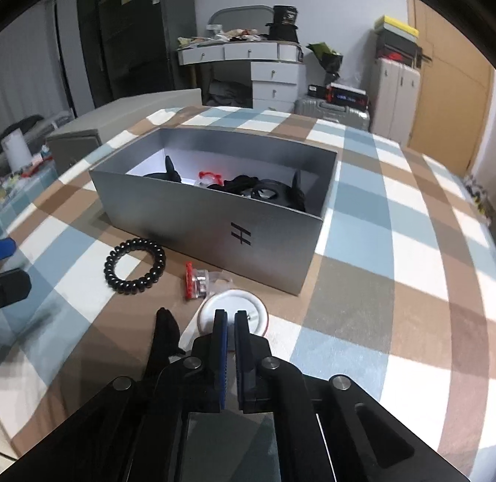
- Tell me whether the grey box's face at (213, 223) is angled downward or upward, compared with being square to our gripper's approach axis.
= down
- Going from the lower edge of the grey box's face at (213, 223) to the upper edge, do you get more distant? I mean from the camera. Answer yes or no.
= no
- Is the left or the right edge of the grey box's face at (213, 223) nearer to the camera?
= the right edge
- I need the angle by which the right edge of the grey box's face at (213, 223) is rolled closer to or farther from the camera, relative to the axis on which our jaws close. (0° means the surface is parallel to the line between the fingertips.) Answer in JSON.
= {"direction": "closer", "degrees": 26}
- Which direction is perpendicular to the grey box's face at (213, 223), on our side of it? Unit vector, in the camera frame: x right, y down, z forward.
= (-0.40, 0.64, -0.66)
